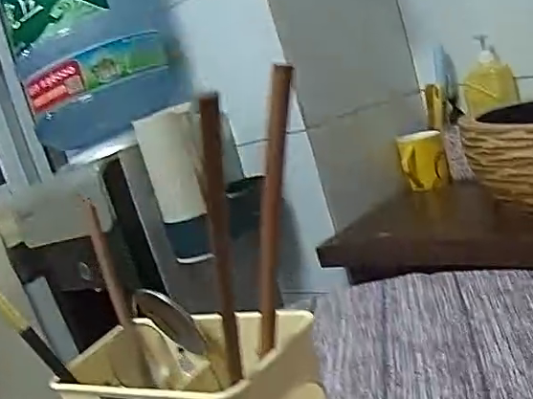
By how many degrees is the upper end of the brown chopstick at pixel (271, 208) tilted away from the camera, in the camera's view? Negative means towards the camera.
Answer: -12
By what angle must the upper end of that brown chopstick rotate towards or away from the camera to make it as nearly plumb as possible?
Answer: Turn it 1° away from the camera.
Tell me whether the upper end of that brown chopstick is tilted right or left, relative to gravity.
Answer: Right.
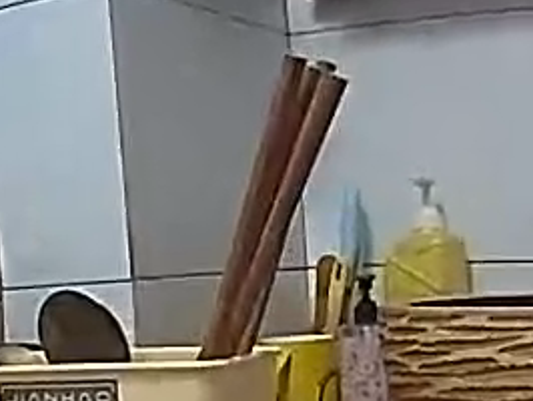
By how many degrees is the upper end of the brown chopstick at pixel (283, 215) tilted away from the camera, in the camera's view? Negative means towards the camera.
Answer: -10
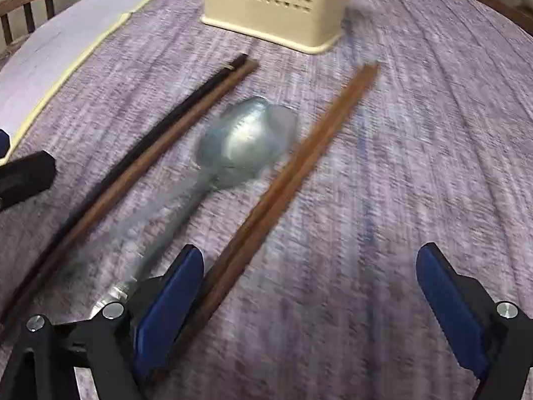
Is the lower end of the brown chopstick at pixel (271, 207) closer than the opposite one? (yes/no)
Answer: Yes.
